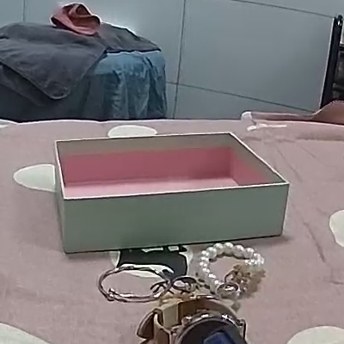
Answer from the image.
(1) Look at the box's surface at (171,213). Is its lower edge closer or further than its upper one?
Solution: further
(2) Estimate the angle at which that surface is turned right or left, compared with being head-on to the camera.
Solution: 17 deg right
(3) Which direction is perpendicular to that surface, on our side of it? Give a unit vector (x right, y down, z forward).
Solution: (0.26, 0.36, -0.90)
